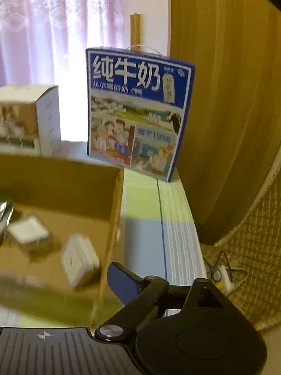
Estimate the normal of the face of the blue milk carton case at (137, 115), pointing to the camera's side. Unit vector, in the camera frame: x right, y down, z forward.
x=-0.27, y=0.57, z=-0.78
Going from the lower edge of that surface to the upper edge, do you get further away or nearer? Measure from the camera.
nearer
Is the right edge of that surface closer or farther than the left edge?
closer
